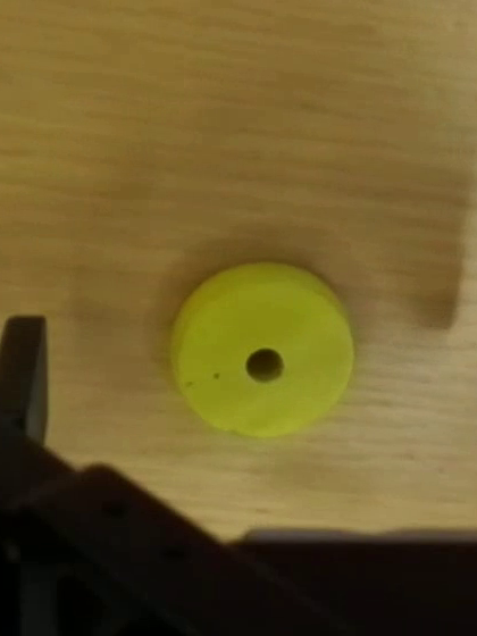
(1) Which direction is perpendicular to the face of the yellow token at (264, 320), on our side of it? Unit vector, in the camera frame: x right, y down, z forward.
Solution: (0.09, 0.39, -0.92)
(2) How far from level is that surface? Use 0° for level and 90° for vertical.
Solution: 5 deg.
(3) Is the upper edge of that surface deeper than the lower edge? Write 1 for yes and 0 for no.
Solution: 0
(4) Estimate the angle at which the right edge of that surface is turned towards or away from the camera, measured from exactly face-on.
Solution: Away by 8 deg.
